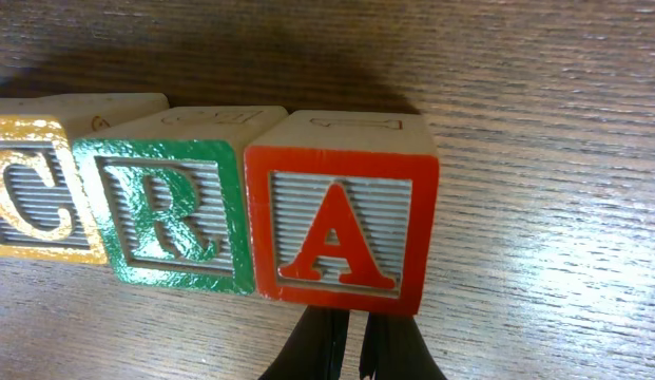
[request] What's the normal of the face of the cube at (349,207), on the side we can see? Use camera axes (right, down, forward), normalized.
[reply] [-0.17, 0.37, -0.92]
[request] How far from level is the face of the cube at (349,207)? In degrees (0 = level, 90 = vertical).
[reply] 1 degree.
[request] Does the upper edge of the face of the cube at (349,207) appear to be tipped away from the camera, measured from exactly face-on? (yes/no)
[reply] No.
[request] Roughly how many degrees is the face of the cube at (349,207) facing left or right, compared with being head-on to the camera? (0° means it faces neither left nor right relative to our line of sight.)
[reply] 7 degrees left.
